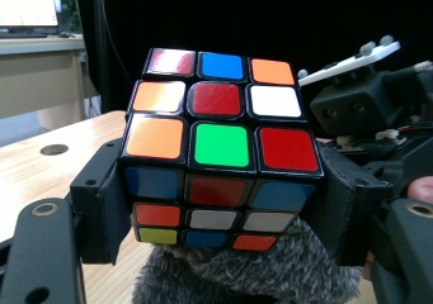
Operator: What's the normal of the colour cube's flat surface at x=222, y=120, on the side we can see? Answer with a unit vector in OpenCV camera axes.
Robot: [0.15, -0.58, -0.80]
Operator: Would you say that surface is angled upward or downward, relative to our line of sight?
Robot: Up
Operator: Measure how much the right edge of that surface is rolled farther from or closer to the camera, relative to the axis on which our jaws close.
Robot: Farther by 3°
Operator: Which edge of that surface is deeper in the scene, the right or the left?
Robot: Right
